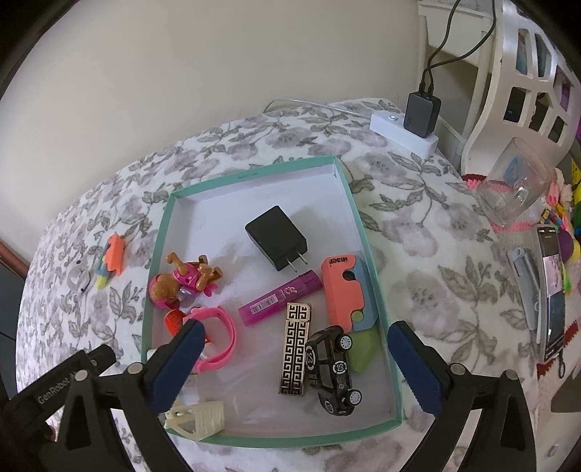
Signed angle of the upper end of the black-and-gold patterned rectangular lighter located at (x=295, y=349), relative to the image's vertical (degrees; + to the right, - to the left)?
6

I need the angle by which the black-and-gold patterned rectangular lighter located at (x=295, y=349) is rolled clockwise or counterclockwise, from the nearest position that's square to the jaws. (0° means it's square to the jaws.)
8 deg CW

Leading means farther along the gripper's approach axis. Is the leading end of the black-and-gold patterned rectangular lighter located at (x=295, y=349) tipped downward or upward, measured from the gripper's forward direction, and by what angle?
49 deg up

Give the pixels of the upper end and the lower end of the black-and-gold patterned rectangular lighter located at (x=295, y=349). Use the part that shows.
(x=300, y=302) and (x=290, y=395)

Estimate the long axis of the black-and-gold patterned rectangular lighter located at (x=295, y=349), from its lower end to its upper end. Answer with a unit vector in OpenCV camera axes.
[0.11, -0.85, 0.52]

